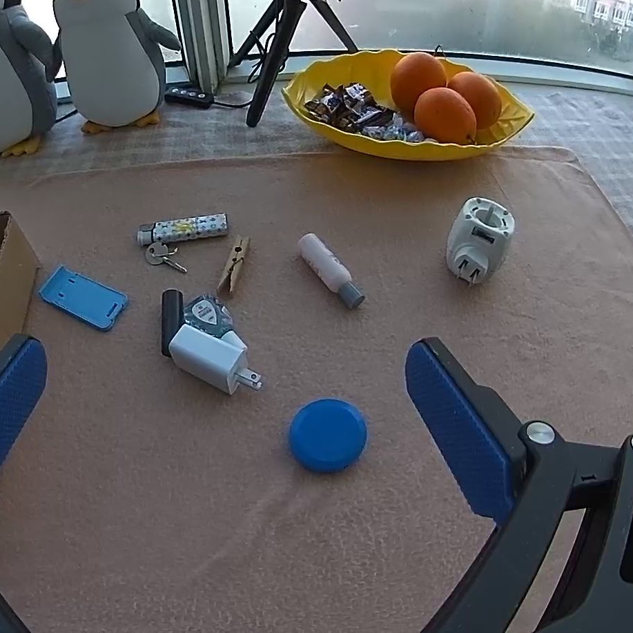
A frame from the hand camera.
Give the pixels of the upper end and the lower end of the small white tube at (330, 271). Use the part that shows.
(302, 237) and (358, 305)
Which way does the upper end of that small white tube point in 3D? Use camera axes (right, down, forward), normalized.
[-0.58, -0.76, 0.29]
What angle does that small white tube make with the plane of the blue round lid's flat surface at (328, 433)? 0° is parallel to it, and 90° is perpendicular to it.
5 deg
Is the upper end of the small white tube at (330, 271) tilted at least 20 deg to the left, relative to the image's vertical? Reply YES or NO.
YES
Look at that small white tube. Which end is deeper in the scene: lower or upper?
upper
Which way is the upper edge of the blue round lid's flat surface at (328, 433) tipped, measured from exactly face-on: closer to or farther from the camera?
farther
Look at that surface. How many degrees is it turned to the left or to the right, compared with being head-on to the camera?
6 deg right
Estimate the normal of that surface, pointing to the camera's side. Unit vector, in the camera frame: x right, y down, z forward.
[0.05, -0.49, -0.87]
